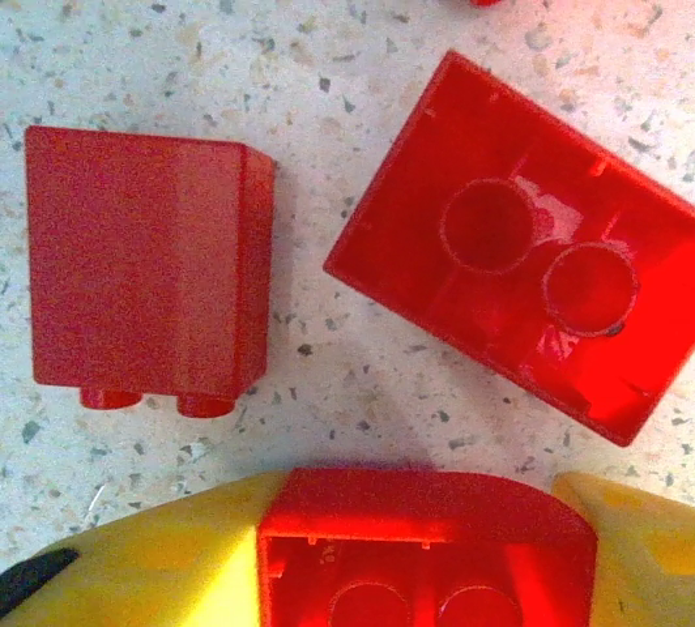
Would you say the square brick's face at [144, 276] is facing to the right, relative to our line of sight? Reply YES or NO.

NO

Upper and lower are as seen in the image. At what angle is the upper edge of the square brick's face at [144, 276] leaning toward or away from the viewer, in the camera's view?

toward by 6°

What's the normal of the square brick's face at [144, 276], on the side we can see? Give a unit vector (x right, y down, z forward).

(-0.13, 0.15, -0.98)

